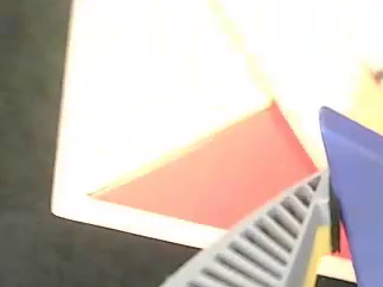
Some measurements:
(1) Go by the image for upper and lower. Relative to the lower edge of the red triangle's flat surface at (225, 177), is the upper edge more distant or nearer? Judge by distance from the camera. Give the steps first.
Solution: Normal (right, down, forward): [-0.26, 0.41, -0.88]
Result: nearer
